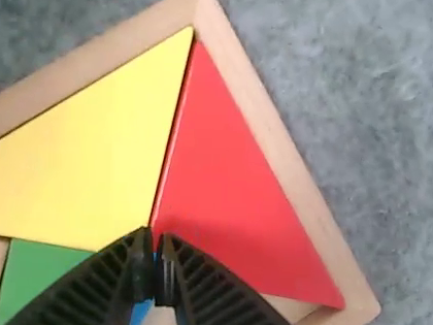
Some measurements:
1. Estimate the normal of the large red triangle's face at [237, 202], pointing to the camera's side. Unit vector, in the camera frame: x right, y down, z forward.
x=0.24, y=0.08, z=-0.97
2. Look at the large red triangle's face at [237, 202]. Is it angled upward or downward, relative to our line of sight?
downward
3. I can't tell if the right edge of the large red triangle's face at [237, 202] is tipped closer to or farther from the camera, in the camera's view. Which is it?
farther from the camera
